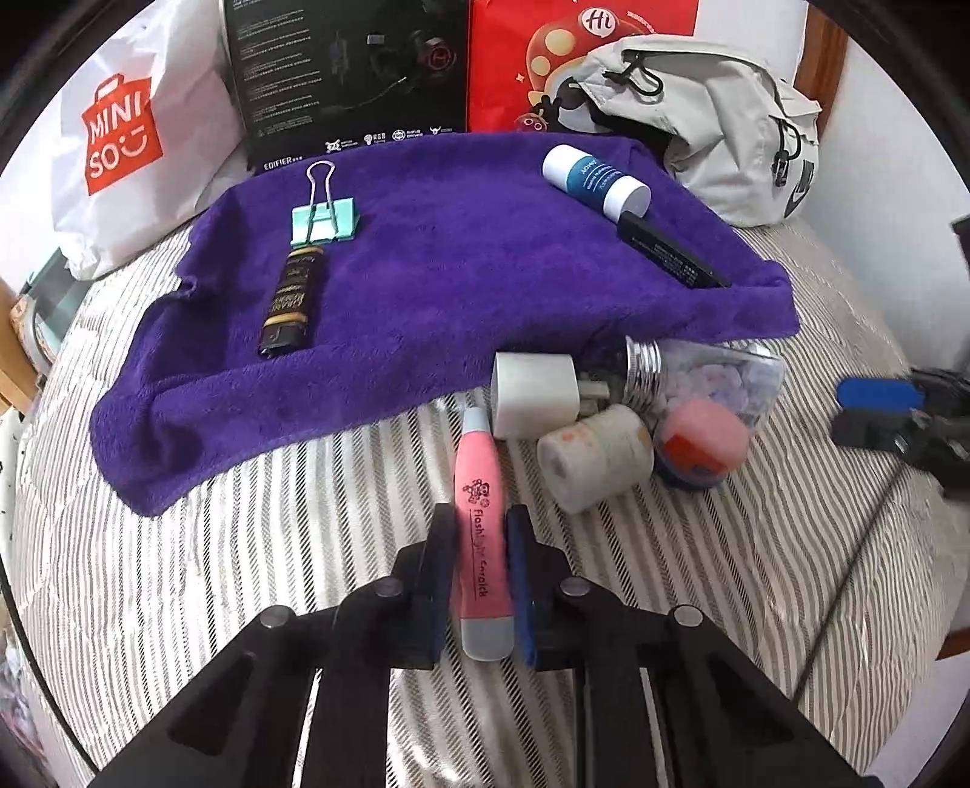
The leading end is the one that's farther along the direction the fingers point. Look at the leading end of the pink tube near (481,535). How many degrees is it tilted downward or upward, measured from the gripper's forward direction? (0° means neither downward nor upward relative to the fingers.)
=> Up by 46°.
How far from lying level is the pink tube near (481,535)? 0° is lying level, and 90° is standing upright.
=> 0°.
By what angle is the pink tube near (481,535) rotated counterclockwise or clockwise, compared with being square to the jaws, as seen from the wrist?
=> CCW by 4°.
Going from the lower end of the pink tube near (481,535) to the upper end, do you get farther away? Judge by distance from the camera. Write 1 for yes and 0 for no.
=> 1
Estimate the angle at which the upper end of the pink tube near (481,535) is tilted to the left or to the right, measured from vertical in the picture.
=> Left by 3°.
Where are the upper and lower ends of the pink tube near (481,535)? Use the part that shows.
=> (474,408) and (489,661)
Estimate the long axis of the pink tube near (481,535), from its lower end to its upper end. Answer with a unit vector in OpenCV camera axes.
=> x=-0.06, y=-0.84, z=0.54
